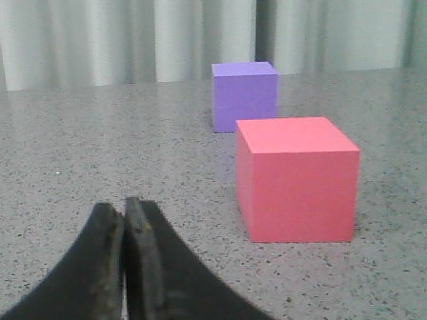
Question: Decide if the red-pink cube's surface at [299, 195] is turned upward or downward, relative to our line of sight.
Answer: Down.

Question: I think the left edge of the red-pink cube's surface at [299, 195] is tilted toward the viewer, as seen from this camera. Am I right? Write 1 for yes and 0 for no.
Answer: 1

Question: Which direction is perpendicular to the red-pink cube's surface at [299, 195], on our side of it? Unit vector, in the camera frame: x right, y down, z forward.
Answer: [0.07, 0.40, -0.91]

